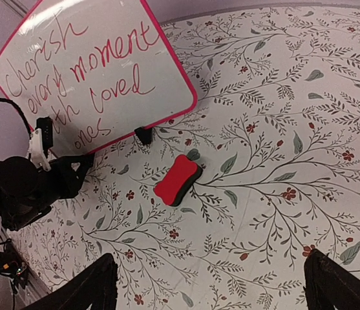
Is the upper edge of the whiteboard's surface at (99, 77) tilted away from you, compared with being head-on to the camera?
No.
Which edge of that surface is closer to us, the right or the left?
Right.
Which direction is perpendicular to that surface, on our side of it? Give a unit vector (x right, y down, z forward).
[-0.13, 0.66, -0.74]
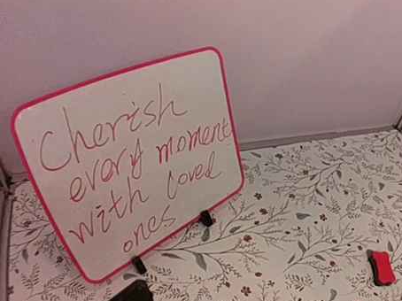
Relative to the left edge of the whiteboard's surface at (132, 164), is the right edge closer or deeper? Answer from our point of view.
Deeper.
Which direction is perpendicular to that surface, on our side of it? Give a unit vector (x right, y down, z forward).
[0.59, 0.17, -0.79]
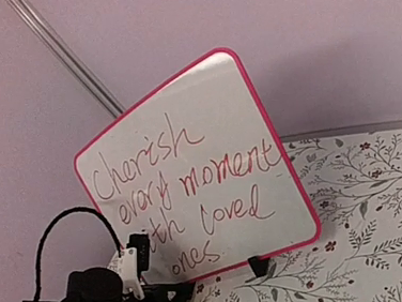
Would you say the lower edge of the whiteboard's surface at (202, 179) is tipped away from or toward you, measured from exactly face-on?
Away.
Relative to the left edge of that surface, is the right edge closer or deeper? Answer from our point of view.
Closer.
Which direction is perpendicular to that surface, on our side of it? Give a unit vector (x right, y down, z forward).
[-0.43, 0.28, -0.86]
